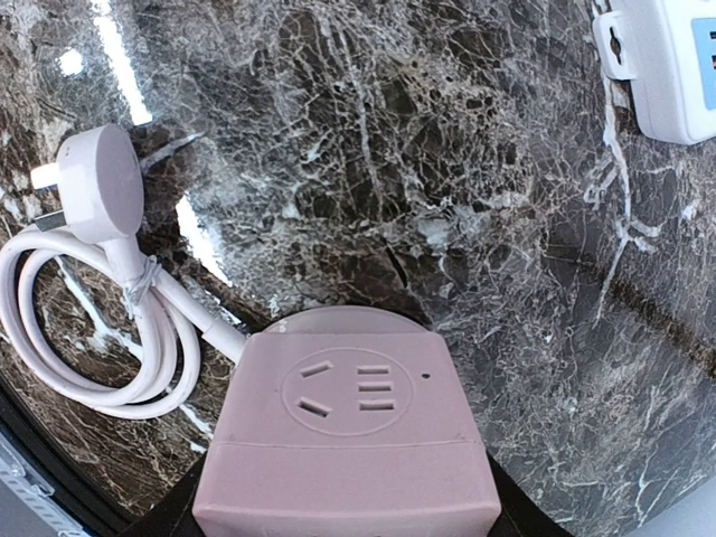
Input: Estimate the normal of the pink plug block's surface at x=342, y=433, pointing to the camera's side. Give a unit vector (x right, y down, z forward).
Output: (0.01, -0.90, -0.43)
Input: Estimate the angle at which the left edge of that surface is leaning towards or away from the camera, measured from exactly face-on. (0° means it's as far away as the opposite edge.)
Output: 0 degrees
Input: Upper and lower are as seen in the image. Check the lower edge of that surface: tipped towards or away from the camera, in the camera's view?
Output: towards the camera
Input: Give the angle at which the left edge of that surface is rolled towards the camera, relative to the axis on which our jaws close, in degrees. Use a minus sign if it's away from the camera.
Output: 1
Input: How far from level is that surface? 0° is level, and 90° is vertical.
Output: 87 degrees
